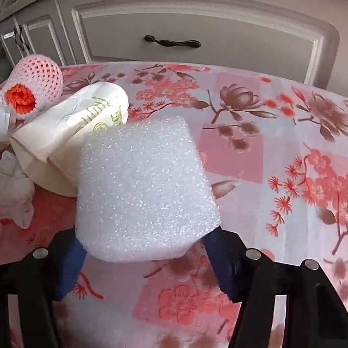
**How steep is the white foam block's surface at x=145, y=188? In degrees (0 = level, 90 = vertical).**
5°

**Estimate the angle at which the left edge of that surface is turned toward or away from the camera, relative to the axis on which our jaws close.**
Away by 7°

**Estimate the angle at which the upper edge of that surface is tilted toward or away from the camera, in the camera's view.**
Away by 27°

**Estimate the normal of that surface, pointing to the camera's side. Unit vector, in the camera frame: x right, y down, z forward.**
x=-0.02, y=-0.51, z=-0.86

